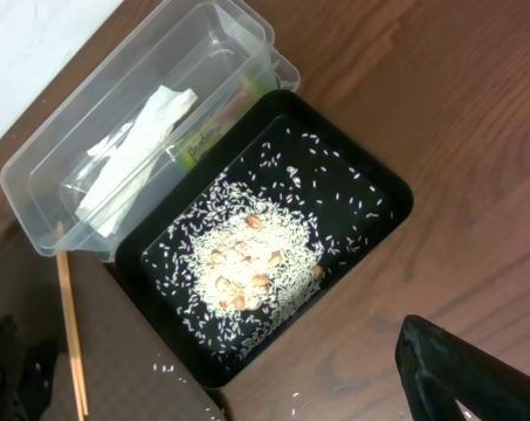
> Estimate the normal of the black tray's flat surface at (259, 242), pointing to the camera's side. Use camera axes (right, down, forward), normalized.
(-0.20, -0.19, -0.96)
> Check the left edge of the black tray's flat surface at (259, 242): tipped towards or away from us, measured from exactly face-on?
Away from us
